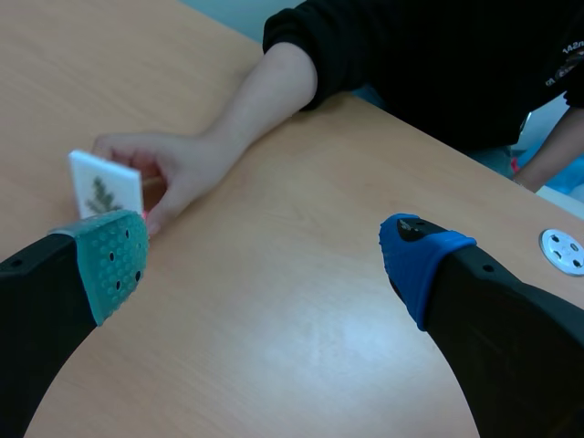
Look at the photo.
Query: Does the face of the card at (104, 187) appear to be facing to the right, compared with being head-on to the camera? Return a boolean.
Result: False
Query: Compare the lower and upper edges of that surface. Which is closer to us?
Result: The upper edge.
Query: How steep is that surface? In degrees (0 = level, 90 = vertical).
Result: 76 degrees.
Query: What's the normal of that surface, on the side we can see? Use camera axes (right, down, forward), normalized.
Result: (-0.25, 0.58, -0.77)
